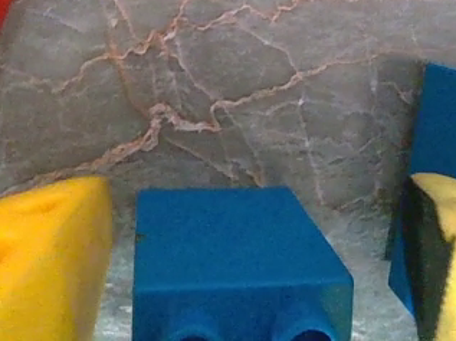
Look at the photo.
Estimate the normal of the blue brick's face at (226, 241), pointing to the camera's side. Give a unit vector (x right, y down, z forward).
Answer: (0.04, -0.95, -0.32)
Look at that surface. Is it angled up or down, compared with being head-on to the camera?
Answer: up
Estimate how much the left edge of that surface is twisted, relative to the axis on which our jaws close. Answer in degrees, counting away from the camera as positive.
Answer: -4
